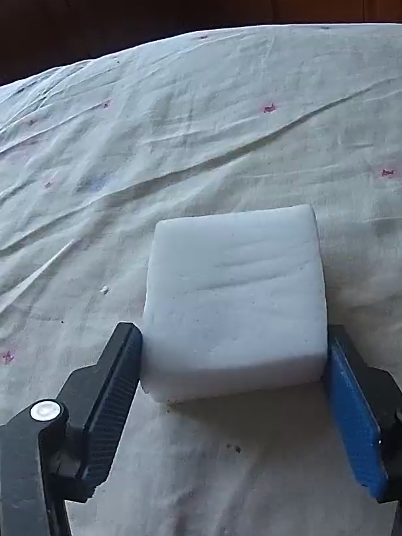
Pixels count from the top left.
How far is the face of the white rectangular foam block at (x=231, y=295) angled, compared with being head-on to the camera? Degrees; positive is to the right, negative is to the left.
-10
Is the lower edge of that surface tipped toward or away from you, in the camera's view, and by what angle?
toward by 27°
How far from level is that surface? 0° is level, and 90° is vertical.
4°
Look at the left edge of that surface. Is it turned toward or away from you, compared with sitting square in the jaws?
away
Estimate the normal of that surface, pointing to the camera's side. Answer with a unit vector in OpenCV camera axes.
[-0.22, -0.50, -0.84]
